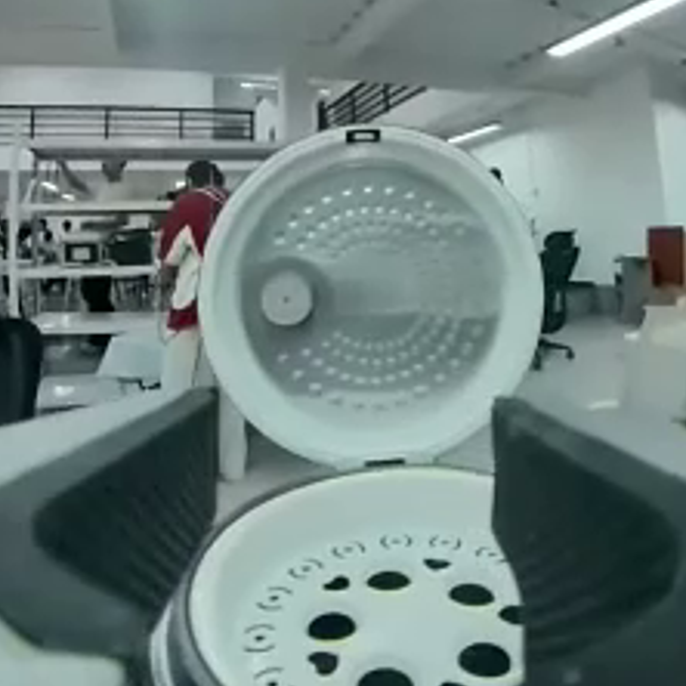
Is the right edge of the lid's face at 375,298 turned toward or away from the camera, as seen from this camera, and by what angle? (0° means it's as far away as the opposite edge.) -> away by 6°
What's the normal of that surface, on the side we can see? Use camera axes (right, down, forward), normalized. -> x=0.04, y=0.17, z=-0.98
